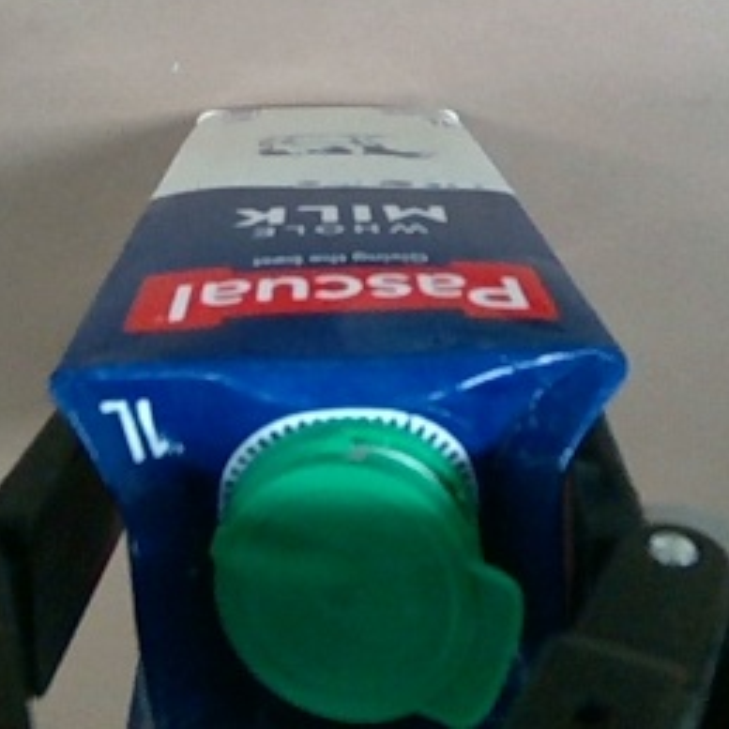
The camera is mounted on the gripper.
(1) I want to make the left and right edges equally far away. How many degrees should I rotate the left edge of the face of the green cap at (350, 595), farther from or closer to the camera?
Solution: Turn it closer to the camera by 3 degrees
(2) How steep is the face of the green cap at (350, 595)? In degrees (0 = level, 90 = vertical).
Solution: 12 degrees
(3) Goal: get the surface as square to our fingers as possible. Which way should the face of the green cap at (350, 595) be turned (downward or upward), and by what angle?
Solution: Turn it up by 8 degrees
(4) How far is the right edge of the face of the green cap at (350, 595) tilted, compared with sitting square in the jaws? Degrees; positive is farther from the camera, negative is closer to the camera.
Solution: 0
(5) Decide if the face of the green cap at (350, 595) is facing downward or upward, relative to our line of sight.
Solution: Down
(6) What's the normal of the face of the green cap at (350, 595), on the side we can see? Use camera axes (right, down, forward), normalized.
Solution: x=-0.03, y=0.48, z=-0.88
